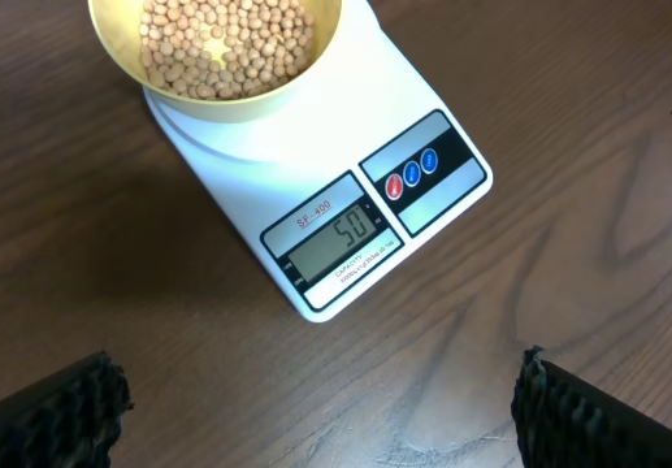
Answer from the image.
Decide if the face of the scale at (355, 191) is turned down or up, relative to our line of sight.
up
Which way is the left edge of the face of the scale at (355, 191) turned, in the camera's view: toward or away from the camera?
toward the camera
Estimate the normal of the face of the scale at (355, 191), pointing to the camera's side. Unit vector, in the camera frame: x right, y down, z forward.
(0.25, -0.09, -0.96)
